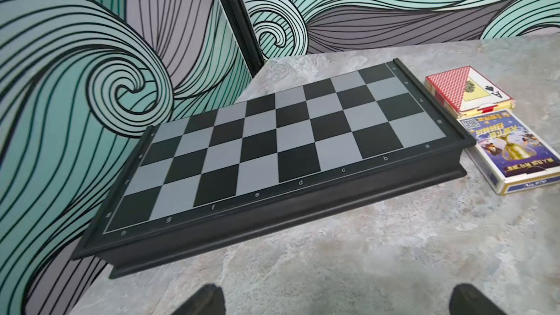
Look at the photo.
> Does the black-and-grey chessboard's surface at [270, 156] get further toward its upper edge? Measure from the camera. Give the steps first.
Normal (right, down, forward): [-0.33, -0.70, -0.63]
Result: yes
